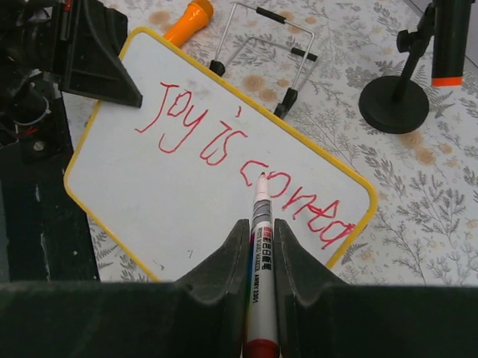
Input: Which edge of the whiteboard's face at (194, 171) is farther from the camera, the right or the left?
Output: The left edge.
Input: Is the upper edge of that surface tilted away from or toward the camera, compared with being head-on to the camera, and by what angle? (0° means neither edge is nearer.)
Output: Away from the camera by 1 degree.
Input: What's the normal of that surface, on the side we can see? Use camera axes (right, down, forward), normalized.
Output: (-0.42, 0.01, -0.91)
